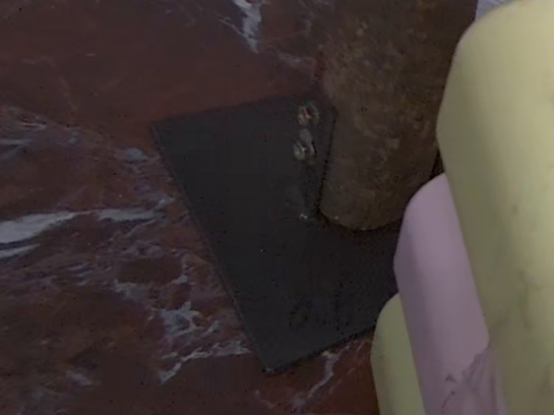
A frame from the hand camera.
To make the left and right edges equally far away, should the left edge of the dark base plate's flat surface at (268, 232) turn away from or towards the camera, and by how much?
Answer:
turn it 1° towards the camera
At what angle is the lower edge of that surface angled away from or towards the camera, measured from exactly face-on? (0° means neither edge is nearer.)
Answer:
33° towards the camera
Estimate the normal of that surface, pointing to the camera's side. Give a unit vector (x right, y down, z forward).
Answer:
x=0.00, y=-0.57, z=-0.82
